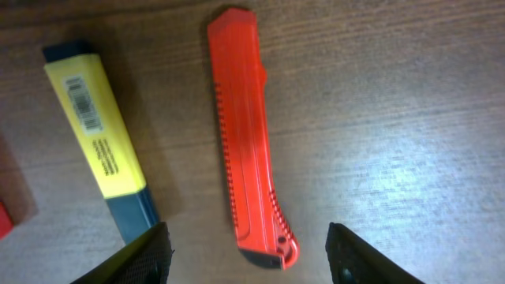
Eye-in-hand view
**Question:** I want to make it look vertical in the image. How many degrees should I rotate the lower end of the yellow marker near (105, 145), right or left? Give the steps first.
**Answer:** Ends: lower (142, 235); upper (63, 42)
Result: turn it left by 22 degrees

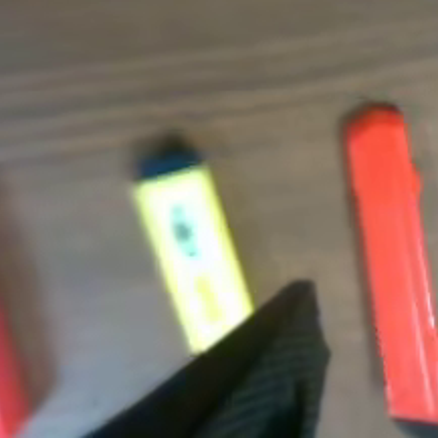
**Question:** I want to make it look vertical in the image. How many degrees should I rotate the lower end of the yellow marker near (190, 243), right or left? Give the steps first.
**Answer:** Ends: lower (227, 338); upper (154, 148)
Result: turn it left by 21 degrees

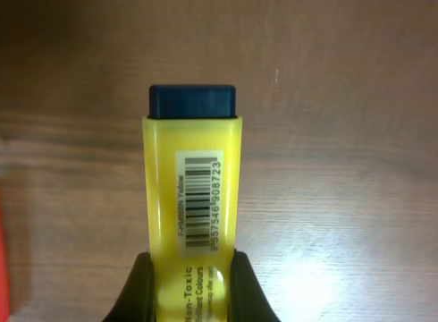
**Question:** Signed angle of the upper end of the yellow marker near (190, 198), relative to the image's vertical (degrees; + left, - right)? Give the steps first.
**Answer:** Ends: upper (191, 86); lower (189, 321)
Result: 0

